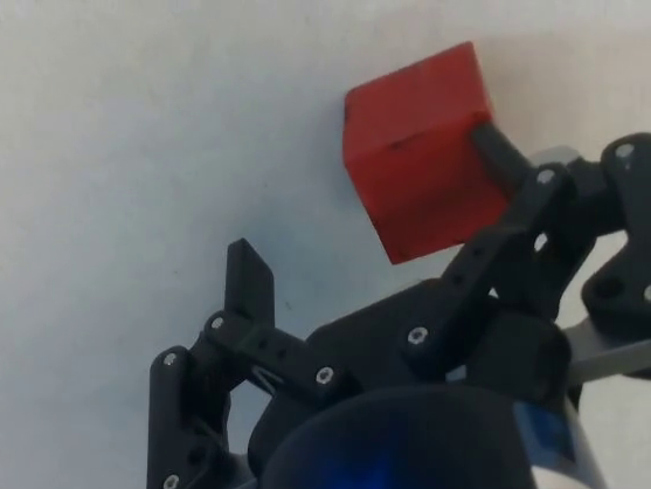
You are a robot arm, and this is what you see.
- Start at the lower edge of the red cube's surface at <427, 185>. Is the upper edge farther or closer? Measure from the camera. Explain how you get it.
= Normal (right, down, forward): [-0.09, 0.62, -0.78]
Result: closer
